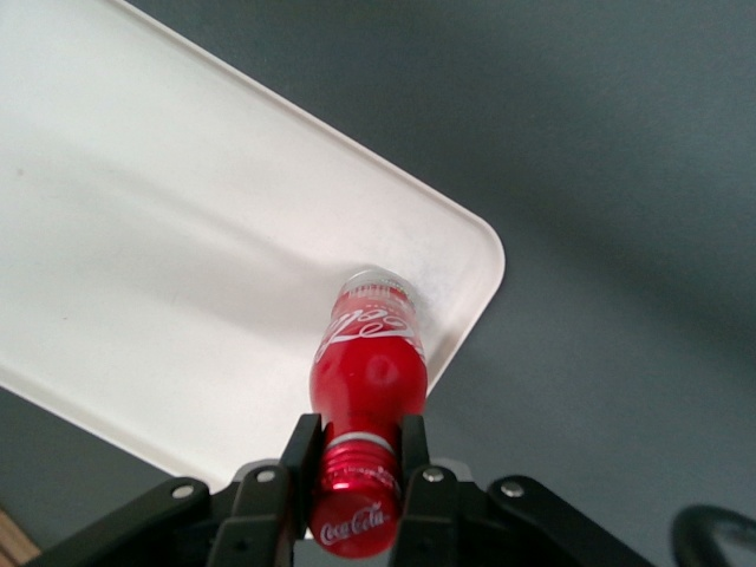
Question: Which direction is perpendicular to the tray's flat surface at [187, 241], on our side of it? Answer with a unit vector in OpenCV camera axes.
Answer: [-0.01, 0.18, -0.98]

